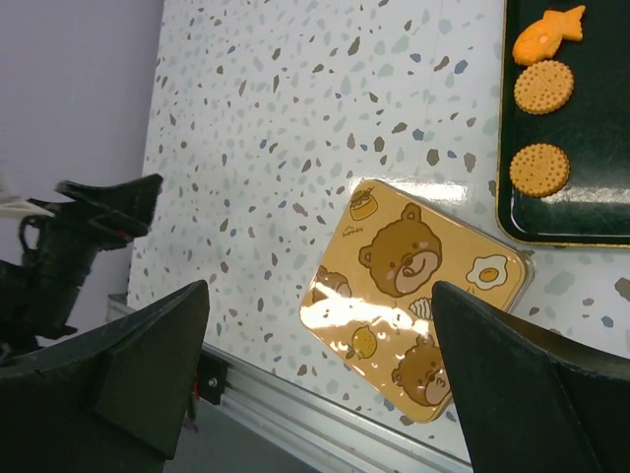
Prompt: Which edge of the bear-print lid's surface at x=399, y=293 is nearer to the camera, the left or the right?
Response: Right

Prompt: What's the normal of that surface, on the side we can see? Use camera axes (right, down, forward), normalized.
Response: [-0.59, -0.05, -0.81]

